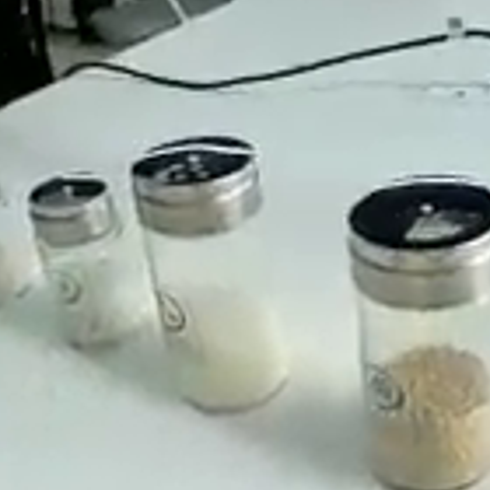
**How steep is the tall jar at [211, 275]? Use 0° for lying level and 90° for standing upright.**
87°

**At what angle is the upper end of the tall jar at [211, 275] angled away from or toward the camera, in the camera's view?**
toward the camera by 30°

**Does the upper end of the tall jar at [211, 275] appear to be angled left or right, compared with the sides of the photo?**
left

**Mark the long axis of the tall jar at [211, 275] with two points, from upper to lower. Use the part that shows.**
[187, 138] and [238, 410]

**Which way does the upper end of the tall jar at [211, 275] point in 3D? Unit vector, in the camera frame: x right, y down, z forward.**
x=-0.14, y=-0.88, z=-0.46

